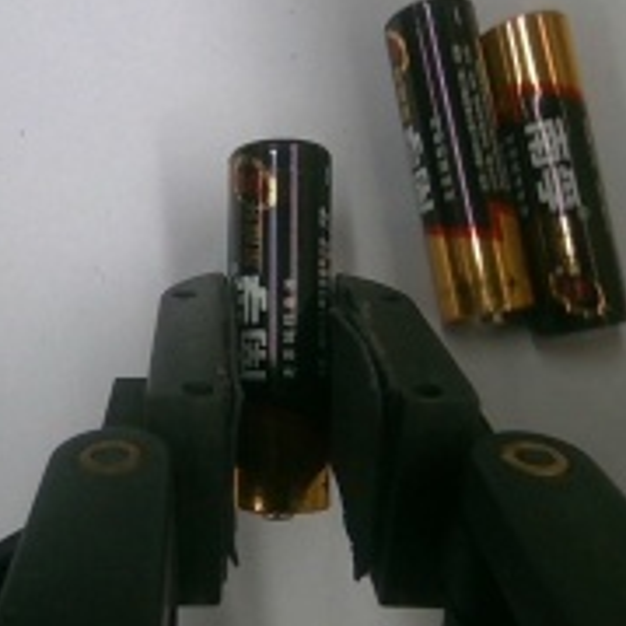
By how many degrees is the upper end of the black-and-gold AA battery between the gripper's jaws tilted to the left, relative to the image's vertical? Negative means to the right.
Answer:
2
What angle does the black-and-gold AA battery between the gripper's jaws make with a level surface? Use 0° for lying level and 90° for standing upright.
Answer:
12 deg
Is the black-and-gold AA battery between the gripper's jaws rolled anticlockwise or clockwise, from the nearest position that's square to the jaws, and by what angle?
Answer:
anticlockwise by 3 deg
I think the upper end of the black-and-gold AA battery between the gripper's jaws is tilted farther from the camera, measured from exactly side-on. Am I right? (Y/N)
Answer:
N
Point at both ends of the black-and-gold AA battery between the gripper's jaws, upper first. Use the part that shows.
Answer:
(276, 140) and (292, 515)
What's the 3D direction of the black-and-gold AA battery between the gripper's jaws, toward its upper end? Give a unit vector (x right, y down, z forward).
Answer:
(-0.04, -0.99, -0.12)
